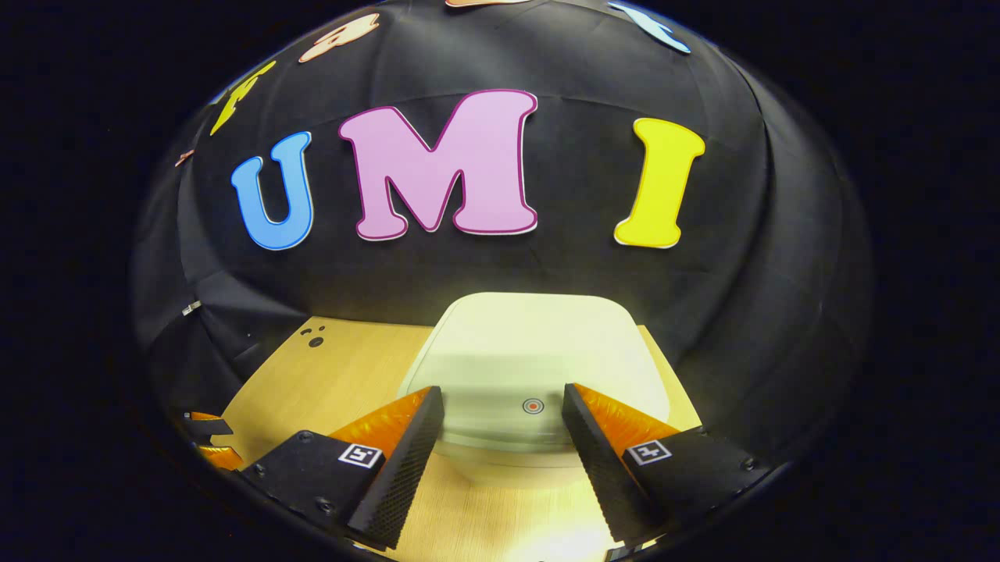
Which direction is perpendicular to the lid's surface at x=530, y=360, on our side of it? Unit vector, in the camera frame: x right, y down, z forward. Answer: [-0.04, -0.88, -0.48]
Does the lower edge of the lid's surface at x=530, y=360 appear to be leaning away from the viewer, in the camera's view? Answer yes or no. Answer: no
